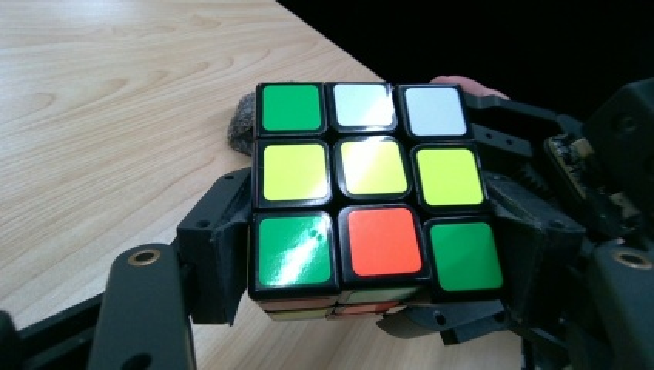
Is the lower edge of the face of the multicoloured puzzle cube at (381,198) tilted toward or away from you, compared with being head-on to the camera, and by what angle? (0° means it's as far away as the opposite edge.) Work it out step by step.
Normal (right, down, forward): x=0.06, y=-0.39, z=-0.92
Result: 21 degrees toward me

